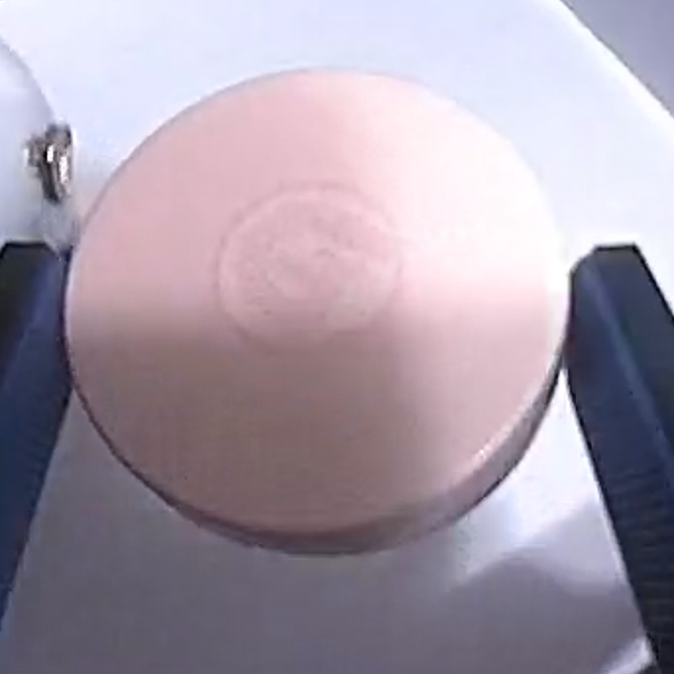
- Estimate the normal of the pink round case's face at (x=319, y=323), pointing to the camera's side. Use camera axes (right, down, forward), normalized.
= [-0.12, -0.32, -0.94]
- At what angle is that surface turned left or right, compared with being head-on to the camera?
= left by 8°
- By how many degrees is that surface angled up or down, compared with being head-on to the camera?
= up by 20°
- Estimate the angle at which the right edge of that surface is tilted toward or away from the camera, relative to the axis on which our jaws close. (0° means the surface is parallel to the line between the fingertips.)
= toward by 8°
